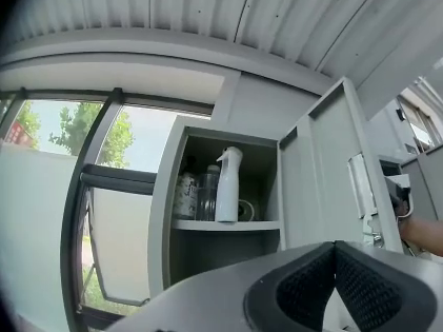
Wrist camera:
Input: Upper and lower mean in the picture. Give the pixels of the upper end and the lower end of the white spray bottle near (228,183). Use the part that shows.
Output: (233,146) and (226,221)
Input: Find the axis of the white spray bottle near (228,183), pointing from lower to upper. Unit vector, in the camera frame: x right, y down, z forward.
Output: (0.13, -0.89, 0.45)
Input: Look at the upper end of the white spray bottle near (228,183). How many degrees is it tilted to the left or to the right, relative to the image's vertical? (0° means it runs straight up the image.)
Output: 5 degrees to the right.
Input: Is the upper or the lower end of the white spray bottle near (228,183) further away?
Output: The upper end.
